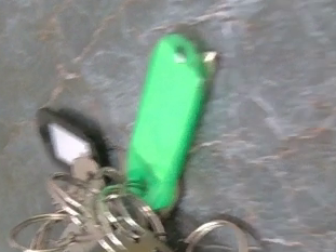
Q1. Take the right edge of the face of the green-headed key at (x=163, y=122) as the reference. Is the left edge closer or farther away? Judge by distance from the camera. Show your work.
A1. Normal (right, down, forward): x=-0.82, y=0.03, z=-0.58
Result: Farther away.

